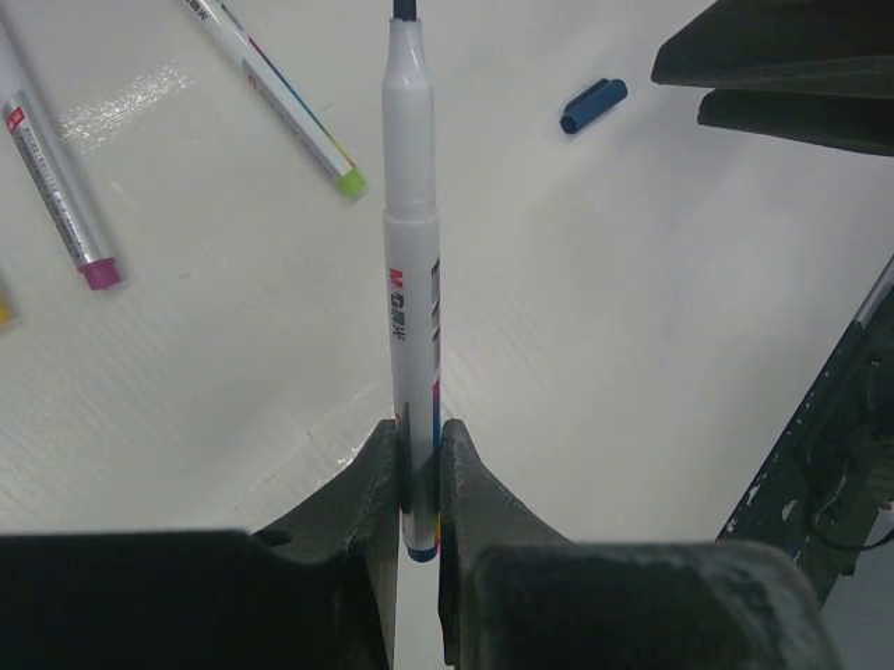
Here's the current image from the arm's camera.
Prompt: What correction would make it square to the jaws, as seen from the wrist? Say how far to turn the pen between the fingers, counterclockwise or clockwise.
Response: 0 degrees

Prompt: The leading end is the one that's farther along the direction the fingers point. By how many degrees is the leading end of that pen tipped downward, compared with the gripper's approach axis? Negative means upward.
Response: -74

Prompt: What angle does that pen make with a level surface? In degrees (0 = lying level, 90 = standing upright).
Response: 28 degrees

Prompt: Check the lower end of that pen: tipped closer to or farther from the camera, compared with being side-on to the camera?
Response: farther from the camera

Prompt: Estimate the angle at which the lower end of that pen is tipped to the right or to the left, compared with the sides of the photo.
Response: to the right by 2 degrees

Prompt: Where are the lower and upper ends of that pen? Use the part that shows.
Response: x=422, y=561 and x=404, y=0

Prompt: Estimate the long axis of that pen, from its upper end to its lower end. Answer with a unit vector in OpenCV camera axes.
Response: (0.00, 0.85, 0.52)

